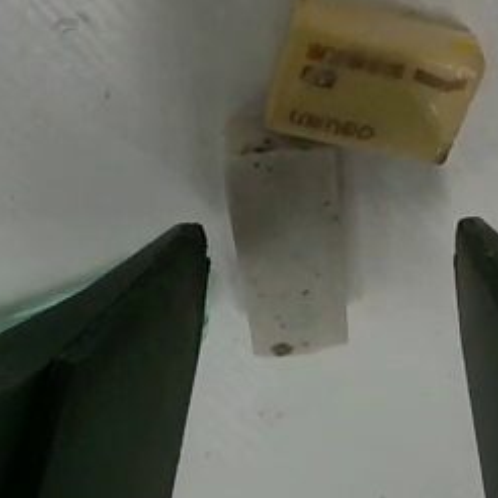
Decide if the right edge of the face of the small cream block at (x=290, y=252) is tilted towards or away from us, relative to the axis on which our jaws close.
away
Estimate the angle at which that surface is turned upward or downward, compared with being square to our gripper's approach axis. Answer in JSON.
{"direction": "up", "degrees": 13}
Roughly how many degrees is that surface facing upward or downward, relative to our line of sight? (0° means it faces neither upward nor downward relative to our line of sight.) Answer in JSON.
{"direction": "down", "degrees": 45}
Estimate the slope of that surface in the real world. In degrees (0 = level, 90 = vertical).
6 degrees
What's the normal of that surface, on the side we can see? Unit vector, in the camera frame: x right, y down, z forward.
[0.06, 0.70, -0.72]
